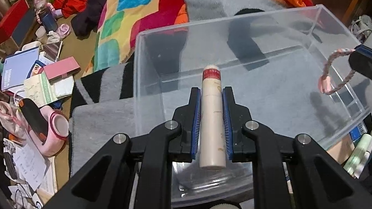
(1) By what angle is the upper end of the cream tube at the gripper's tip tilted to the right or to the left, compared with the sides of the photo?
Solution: 2 degrees left.
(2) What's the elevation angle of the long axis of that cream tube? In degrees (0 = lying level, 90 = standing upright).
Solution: 11 degrees.
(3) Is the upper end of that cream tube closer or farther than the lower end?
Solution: Farther.
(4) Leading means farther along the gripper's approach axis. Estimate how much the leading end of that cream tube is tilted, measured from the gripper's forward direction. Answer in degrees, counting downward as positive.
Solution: -21
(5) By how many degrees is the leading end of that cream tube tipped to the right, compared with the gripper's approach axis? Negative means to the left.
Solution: -1
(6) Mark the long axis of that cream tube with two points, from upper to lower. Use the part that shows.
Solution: (210,65) and (213,169)
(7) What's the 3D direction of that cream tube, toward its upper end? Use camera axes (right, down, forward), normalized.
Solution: [0.08, -0.81, 0.57]
